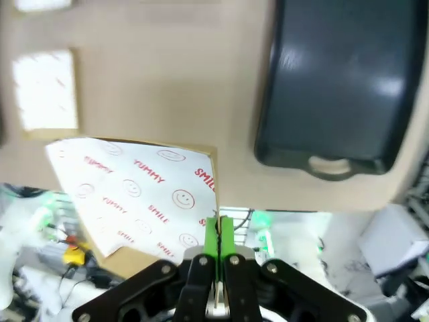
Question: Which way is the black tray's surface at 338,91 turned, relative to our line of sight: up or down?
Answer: down

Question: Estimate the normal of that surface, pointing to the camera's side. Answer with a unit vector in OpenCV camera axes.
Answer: [0.02, 0.48, -0.88]

